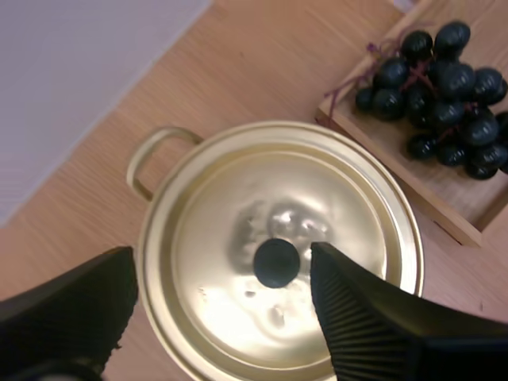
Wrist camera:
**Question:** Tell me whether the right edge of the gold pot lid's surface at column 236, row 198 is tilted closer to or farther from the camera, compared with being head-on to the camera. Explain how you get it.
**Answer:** Normal (right, down, forward): x=-0.09, y=-0.11, z=-0.99
Result: Closer.

